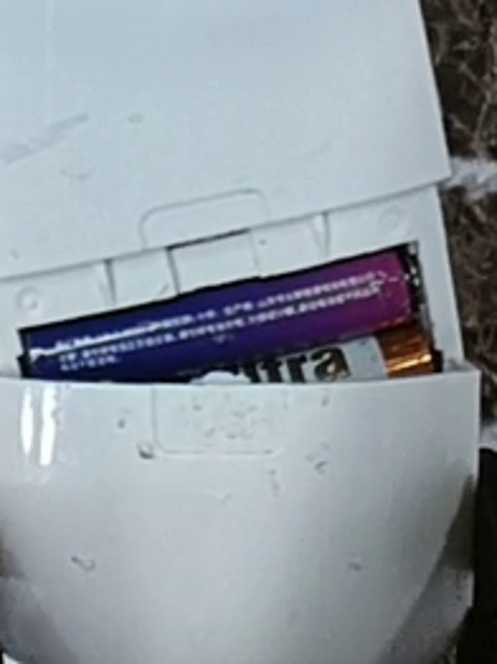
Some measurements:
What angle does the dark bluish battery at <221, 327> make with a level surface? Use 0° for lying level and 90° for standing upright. 0 degrees
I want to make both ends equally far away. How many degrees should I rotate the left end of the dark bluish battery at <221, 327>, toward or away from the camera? 0 degrees
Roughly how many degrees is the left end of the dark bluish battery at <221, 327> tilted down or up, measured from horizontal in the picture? down by 12 degrees
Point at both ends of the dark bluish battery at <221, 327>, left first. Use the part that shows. <23, 363> and <418, 282>
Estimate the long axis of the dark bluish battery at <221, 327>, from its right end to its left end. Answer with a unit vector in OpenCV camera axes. [-0.98, 0.21, -0.03]
